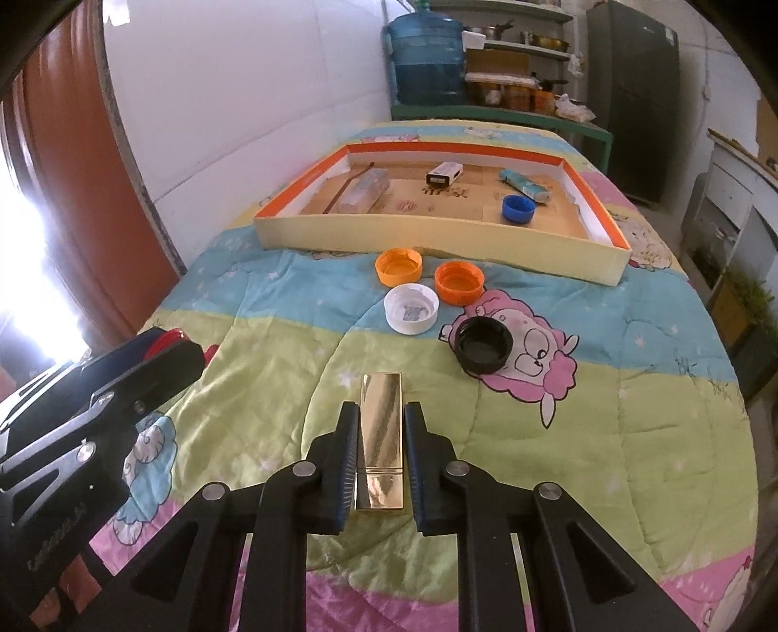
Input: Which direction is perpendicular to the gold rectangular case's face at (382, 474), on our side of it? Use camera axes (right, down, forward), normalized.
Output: x=-0.04, y=-0.59, z=-0.81
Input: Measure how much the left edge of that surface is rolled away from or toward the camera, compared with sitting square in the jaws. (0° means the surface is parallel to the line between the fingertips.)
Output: 3 deg away
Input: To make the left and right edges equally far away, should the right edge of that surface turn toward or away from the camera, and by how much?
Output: Turn it 3 deg away from the camera
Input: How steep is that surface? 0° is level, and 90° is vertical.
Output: 8 deg
